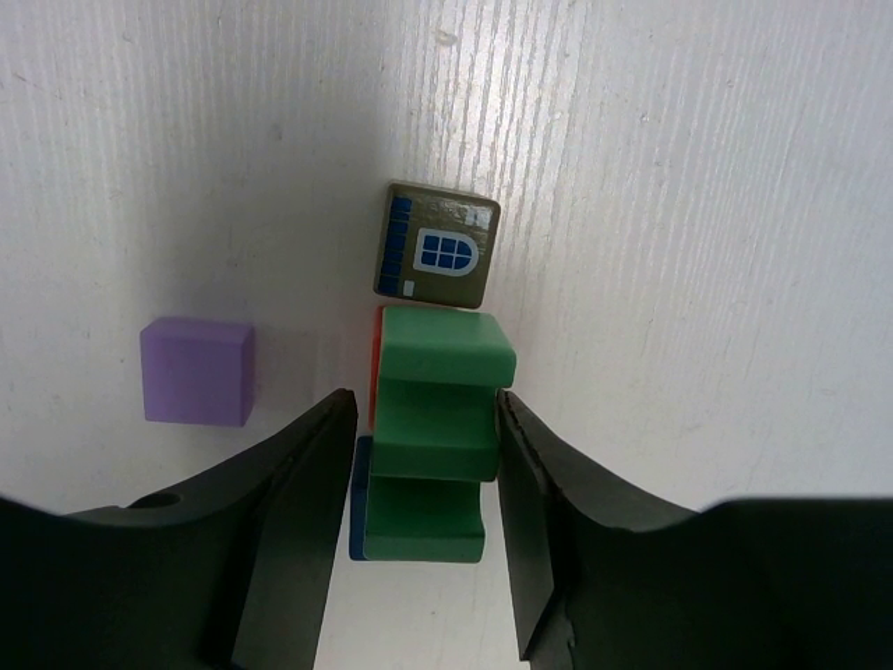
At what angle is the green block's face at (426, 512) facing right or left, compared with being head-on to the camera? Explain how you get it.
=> Normal (right, down, forward): [0.18, -0.63, -0.75]
Result: 10 degrees right
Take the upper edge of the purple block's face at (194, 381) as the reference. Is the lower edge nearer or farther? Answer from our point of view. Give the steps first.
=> Normal (right, down, forward): [0.11, 0.30, -0.95]
Result: farther
